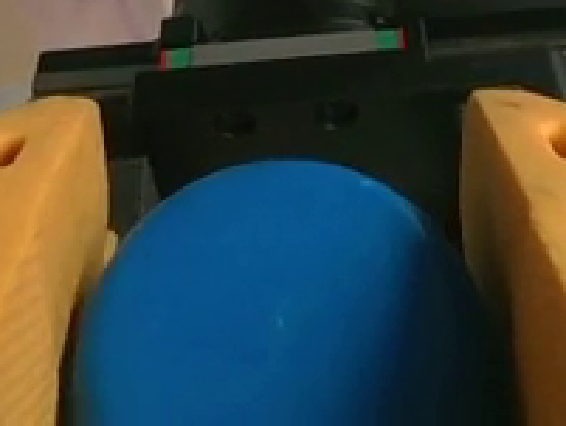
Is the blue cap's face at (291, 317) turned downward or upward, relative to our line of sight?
Upward
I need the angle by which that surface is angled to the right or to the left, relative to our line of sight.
0 degrees
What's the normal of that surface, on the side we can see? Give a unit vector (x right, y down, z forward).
x=-0.01, y=-0.42, z=-0.91
